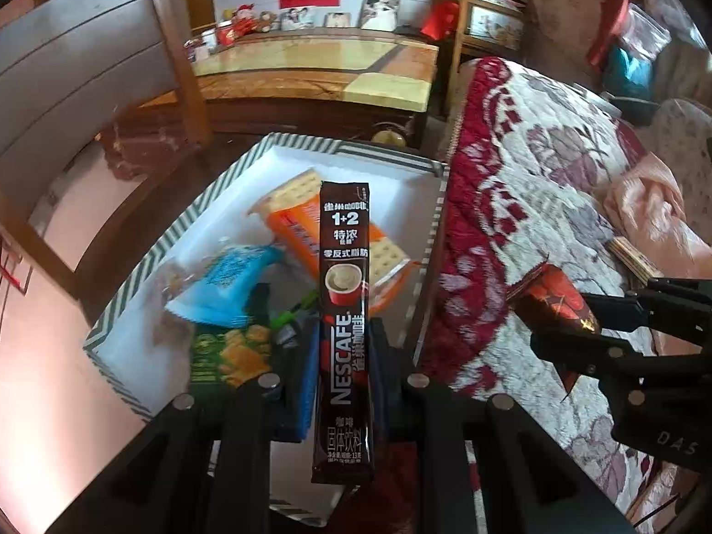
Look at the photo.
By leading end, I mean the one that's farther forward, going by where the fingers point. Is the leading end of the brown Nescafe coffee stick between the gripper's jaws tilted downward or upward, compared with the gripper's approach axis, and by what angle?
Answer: up by 46 degrees
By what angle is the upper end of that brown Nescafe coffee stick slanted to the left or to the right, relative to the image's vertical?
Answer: 0 degrees
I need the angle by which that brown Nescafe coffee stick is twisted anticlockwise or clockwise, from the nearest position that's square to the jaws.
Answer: 0 degrees
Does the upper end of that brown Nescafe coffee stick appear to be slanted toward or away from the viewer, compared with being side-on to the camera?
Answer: away
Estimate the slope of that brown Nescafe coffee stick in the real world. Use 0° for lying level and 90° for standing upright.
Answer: 8 degrees
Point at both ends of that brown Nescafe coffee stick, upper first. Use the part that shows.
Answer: 342,181 and 344,483
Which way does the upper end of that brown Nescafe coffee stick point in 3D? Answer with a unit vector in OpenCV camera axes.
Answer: x=-0.03, y=-0.90, z=0.43
